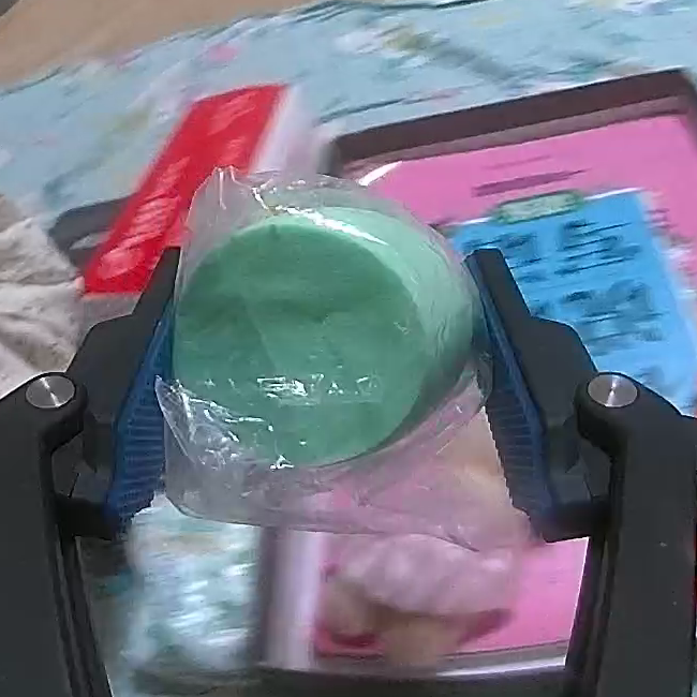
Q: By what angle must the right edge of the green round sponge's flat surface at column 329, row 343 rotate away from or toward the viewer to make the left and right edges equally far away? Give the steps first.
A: Normal (right, down, forward): x=-0.20, y=0.04, z=-0.98
Result: Turn it 13 degrees away from the viewer
